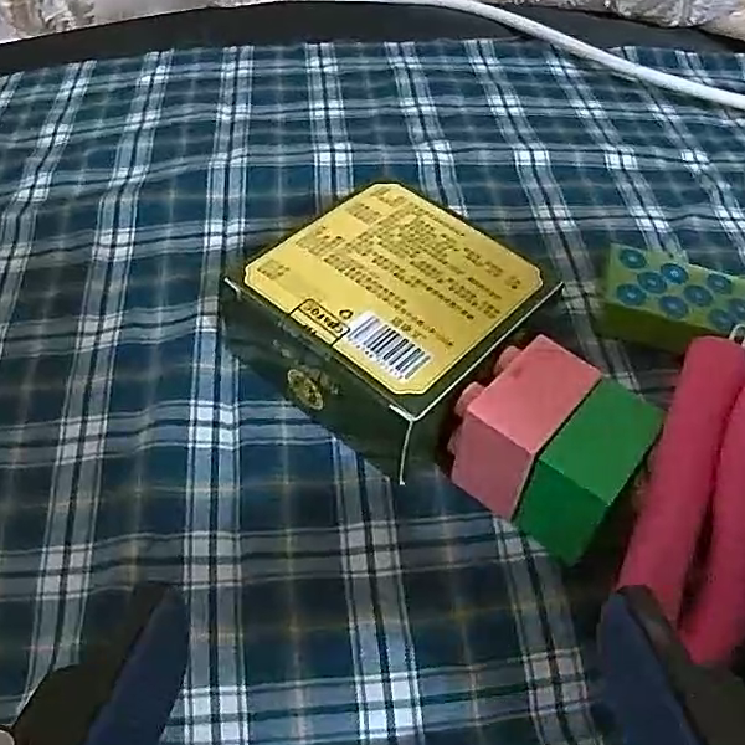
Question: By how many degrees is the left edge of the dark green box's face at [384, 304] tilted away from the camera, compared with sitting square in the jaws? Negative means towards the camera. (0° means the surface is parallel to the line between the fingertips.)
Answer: -3

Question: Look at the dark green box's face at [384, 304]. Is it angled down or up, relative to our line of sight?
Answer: Up.

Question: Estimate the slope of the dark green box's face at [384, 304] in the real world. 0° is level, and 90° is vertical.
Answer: 1 deg.

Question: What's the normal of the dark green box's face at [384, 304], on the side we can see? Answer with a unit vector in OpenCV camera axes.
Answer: [0.05, -0.62, -0.78]

